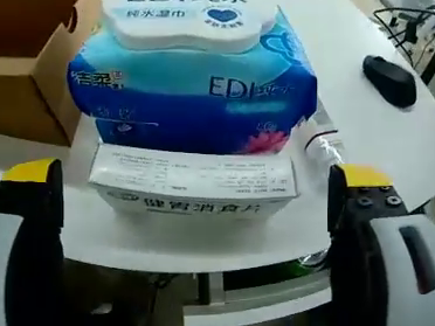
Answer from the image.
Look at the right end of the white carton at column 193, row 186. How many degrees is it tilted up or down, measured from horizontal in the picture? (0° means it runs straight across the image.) 4 deg down
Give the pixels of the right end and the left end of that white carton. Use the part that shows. column 297, row 186 and column 90, row 171
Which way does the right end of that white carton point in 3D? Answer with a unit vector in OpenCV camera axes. (0.99, 0.06, 0.09)
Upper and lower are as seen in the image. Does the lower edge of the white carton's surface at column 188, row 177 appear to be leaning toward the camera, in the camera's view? Yes
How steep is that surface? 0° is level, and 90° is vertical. 2 deg
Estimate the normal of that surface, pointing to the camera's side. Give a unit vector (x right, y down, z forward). (0.10, -0.42, -0.90)
